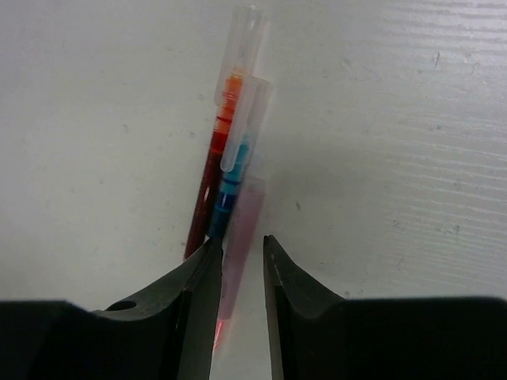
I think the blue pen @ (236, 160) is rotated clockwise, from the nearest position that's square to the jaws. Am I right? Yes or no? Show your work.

Ends: upper (259, 79); lower (214, 237)
Axis, lower to upper (right, down, forward): [0.28, -0.92, -0.28]
Fingers: [0.00, -0.75, 0.67]
Result: Yes.

